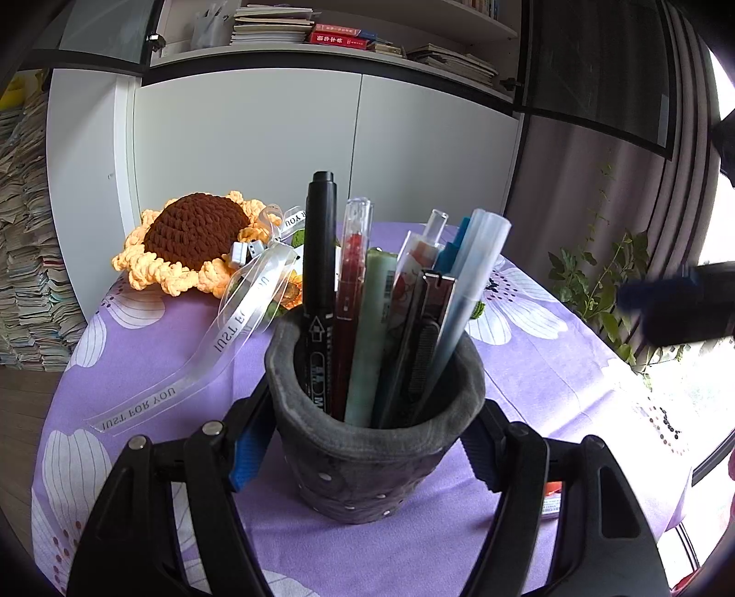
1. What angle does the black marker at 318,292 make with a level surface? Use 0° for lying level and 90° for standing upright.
66°
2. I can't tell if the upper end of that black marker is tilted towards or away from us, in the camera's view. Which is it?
Towards
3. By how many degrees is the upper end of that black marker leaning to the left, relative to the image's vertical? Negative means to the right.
-1
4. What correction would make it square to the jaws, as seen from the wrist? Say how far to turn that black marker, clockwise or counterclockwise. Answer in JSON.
{"turn": "CCW", "degrees": 2}
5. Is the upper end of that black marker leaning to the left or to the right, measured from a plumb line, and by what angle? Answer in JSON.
{"direction": "none", "degrees": 0}
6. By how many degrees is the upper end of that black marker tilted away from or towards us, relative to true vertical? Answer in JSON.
{"direction": "away", "degrees": 24}
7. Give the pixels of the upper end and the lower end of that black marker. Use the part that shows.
323,171 and 319,412
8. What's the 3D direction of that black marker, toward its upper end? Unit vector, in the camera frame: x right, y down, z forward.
(0.05, -0.98, -0.18)
